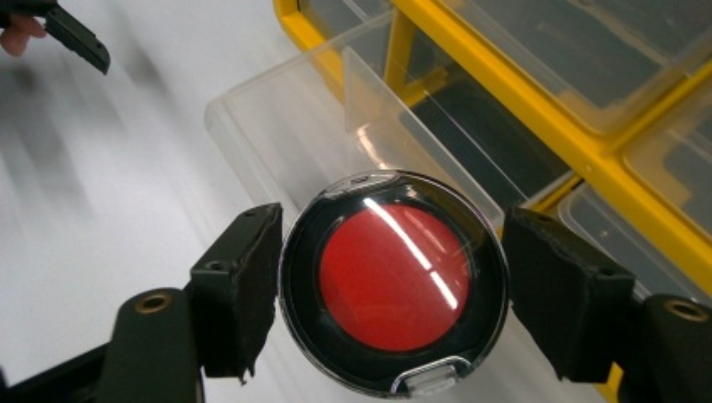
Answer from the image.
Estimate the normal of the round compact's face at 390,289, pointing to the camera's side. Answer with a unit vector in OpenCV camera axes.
[-0.02, -0.35, -0.94]

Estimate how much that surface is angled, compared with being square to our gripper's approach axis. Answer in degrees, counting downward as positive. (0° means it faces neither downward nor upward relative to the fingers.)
-39

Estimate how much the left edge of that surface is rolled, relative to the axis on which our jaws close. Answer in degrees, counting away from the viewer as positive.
1

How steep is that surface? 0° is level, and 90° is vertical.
4°

